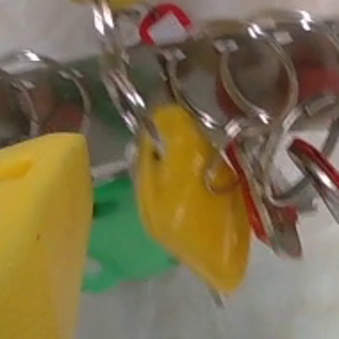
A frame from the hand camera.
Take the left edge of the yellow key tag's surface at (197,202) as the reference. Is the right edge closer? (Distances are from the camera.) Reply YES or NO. NO
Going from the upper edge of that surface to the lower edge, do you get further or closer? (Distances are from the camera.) Further
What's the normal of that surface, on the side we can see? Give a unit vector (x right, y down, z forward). (0.58, 0.09, -0.81)
